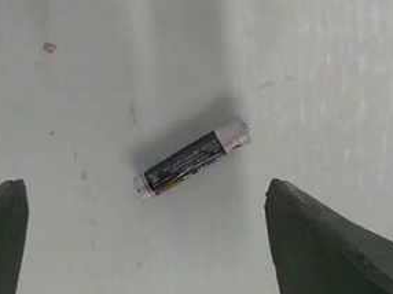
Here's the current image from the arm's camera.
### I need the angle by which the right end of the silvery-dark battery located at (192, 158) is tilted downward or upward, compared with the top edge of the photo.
upward by 31°

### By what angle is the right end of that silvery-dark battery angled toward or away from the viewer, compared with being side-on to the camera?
toward the viewer by 6°

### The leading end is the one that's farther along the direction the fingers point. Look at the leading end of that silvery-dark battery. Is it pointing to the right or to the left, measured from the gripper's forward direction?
to the right

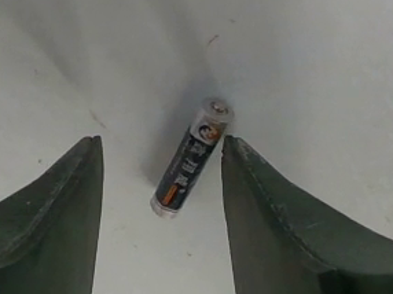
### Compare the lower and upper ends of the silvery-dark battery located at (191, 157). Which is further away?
the lower end

